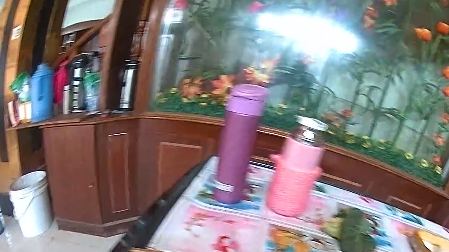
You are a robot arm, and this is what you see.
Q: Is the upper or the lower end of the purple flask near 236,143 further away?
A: The lower end.
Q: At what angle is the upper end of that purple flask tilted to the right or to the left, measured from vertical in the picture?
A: To the right by 11°.
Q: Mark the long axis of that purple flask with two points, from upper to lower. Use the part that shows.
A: 248,84 and 226,203
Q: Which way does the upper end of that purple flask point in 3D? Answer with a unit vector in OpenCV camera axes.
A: [0.14, -0.97, -0.20]
